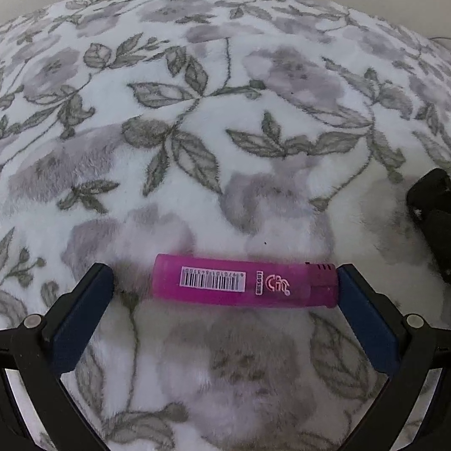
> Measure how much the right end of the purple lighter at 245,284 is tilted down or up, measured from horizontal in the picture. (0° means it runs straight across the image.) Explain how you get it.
Ends: right 338,283; left 152,277
Result: Down by 2°.
